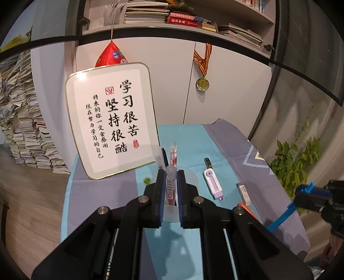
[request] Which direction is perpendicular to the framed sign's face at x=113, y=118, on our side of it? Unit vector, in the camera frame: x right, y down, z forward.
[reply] [0.48, 0.21, -0.85]
